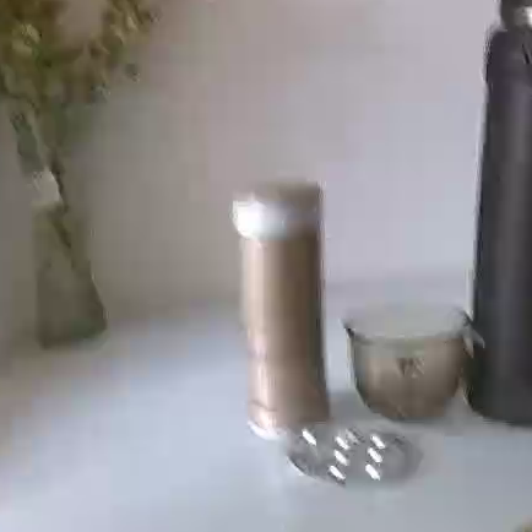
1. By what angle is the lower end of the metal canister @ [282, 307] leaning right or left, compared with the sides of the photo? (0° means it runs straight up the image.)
right by 3 deg
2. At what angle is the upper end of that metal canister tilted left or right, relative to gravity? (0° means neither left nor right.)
left by 1 deg
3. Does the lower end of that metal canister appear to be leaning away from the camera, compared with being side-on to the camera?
yes
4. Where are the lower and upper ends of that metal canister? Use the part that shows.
[293, 432] and [278, 183]
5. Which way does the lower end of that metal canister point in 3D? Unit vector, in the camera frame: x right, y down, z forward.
[0.08, 0.97, 0.24]
